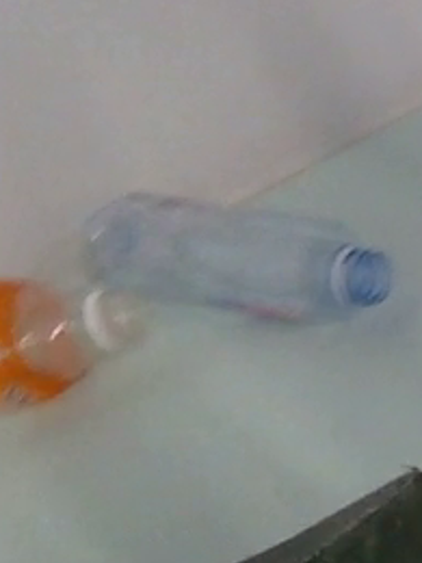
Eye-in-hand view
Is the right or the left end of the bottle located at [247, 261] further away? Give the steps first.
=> Ends: right [390, 285]; left [84, 234]
Axis, left to right (right, down, forward): x=0.74, y=0.13, z=-0.66
Result: The left end
